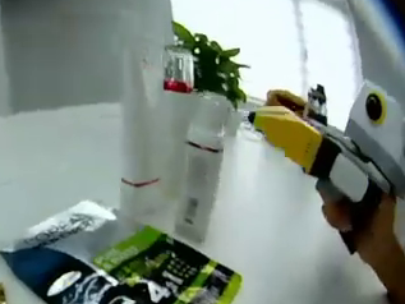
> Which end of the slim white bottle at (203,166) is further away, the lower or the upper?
lower
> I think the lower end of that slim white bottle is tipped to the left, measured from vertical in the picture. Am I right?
yes
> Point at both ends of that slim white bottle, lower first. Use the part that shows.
(188,238) and (209,93)
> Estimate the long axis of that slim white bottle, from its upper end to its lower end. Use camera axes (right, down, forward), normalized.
[-0.18, 0.97, 0.13]
